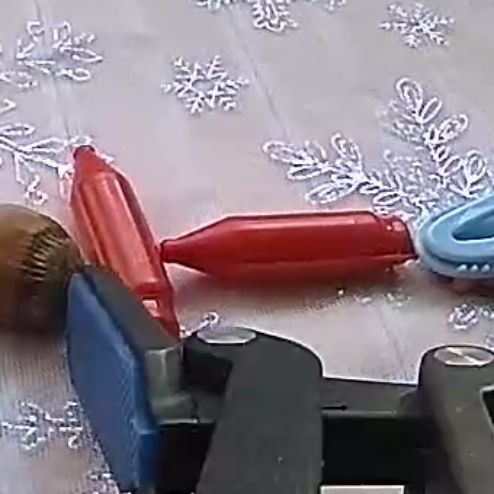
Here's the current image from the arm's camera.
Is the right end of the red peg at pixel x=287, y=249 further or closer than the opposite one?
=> Further.
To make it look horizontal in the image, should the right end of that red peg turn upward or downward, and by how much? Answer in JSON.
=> {"turn": "down", "degrees": 2}
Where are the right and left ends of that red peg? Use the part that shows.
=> x=414, y=243 and x=159, y=252
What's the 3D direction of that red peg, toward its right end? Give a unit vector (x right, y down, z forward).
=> x=0.97, y=-0.02, z=0.25
